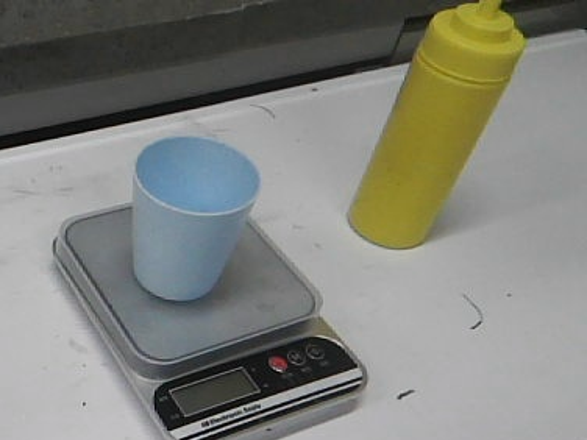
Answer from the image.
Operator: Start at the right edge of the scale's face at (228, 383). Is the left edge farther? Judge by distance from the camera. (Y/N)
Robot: N
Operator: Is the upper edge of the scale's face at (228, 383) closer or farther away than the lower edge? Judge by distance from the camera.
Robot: farther away
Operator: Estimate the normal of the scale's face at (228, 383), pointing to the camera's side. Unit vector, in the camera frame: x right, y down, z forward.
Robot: (0.32, -0.70, -0.64)
